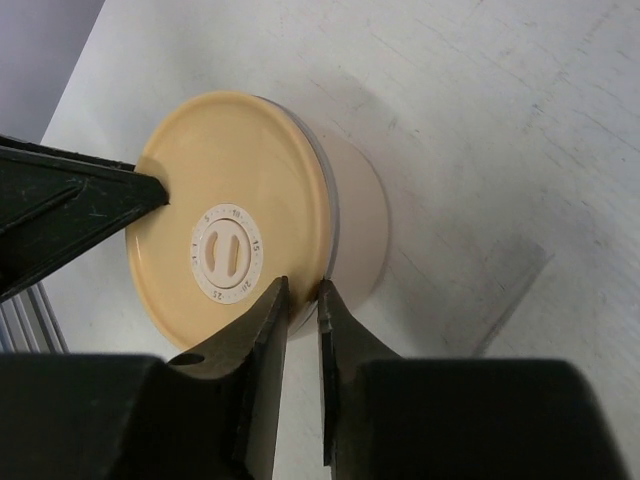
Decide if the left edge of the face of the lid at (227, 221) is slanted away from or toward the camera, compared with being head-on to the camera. away
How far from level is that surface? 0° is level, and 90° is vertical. 5°
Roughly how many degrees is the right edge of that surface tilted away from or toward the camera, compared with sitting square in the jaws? 30° toward
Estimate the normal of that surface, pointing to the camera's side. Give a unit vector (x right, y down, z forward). x=-0.50, y=0.02, z=-0.86
